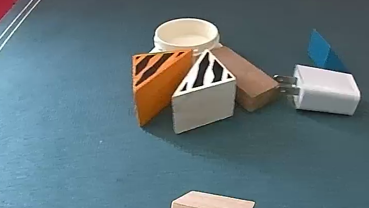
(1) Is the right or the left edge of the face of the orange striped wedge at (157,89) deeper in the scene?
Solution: the right edge
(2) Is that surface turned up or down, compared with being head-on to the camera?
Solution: down
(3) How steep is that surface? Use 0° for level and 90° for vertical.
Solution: 87°
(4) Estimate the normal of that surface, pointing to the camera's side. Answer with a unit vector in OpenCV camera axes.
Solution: (0.77, 0.35, -0.53)
